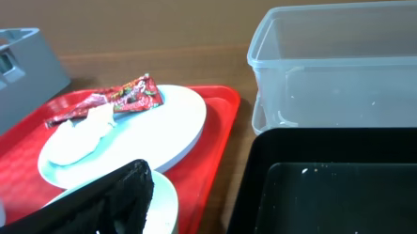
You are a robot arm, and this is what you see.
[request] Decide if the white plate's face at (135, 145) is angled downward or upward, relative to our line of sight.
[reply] Up.
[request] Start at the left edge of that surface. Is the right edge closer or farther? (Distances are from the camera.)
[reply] Closer.
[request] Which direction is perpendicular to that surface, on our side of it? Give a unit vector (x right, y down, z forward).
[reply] [-0.23, -0.78, -0.58]
